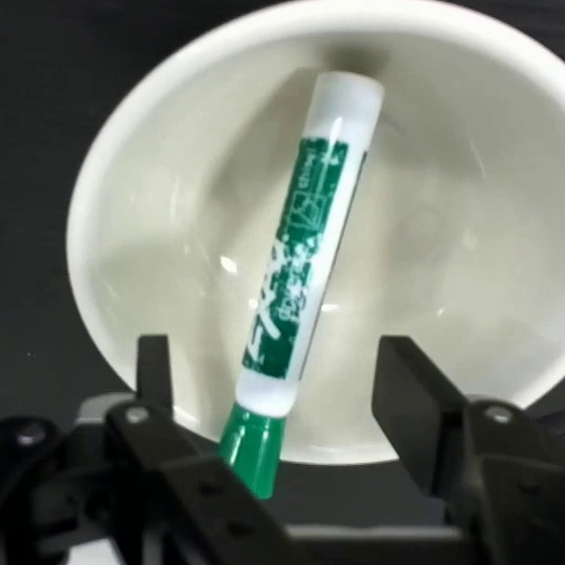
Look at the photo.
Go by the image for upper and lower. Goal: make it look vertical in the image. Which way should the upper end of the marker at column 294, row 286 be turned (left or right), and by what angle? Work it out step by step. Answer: Ends: upper column 351, row 73; lower column 239, row 490
Result: Turn it 15 degrees left
